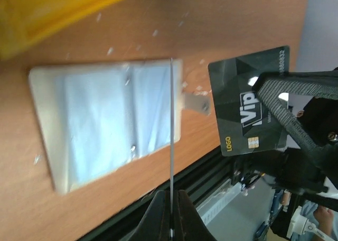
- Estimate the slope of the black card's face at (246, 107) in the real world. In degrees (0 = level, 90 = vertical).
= 52°
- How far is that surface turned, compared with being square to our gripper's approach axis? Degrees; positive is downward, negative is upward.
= 4
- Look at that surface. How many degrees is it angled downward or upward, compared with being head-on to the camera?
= down by 24°
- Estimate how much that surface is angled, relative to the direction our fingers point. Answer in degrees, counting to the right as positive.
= -5
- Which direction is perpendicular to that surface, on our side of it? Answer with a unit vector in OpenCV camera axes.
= [-0.10, 0.45, -0.89]
